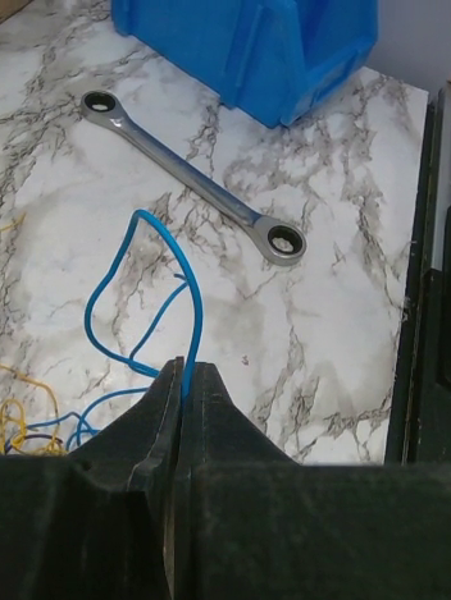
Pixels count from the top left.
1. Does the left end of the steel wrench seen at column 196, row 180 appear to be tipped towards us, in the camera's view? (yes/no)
No
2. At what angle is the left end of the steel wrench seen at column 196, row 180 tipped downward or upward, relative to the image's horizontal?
Upward by 37°
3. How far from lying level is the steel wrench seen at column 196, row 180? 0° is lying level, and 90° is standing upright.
0°
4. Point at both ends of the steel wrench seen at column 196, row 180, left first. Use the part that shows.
column 83, row 96 and column 300, row 258
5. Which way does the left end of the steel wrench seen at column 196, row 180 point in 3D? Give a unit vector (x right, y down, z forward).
x=-0.77, y=-0.61, z=0.18
